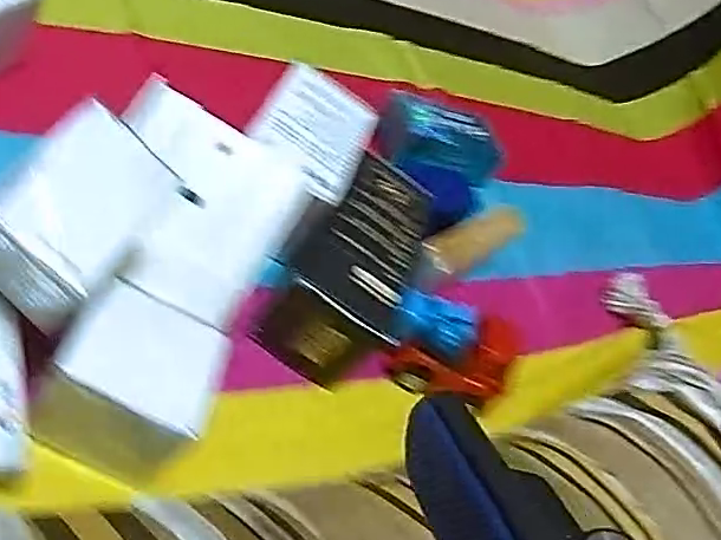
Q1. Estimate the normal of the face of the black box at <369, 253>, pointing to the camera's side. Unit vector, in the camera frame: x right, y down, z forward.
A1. x=0.56, y=-0.51, z=-0.65

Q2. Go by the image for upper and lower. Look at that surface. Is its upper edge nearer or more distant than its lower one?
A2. more distant

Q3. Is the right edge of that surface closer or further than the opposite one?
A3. further

